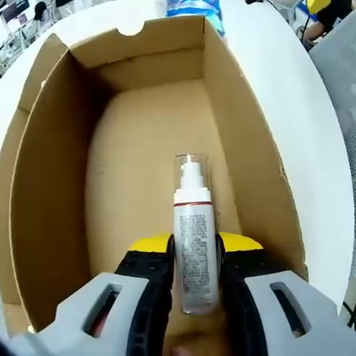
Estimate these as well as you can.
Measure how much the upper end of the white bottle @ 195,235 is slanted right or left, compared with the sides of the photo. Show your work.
Ends: upper 192,154; lower 198,314
Result: left by 2°
